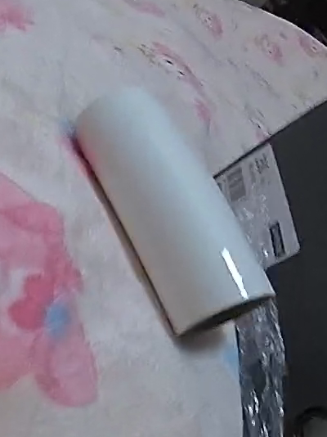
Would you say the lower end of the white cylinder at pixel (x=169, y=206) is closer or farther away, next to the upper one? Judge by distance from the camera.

Closer

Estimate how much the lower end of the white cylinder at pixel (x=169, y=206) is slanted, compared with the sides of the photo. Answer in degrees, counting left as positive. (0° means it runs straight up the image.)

-28

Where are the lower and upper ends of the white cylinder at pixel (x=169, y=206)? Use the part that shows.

(x=223, y=321) and (x=104, y=95)

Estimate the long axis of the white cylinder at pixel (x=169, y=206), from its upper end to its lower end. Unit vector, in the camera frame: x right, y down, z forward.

x=0.41, y=0.87, z=-0.28

